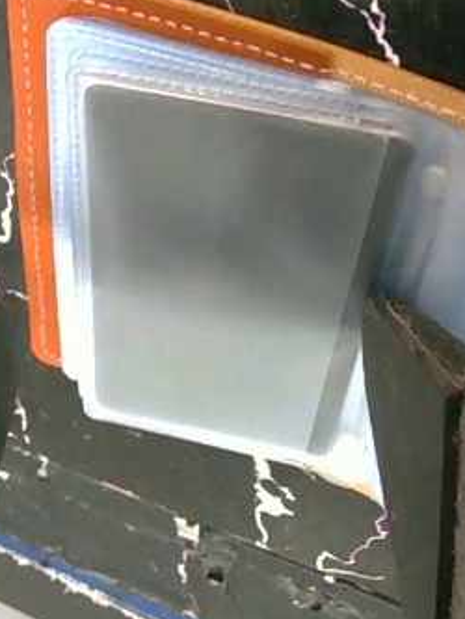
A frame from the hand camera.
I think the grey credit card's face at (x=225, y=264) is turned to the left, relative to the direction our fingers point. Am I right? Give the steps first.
Normal (right, down, forward): (-0.28, 0.62, -0.74)
Fingers: (-0.01, -0.83, 0.55)
Result: yes
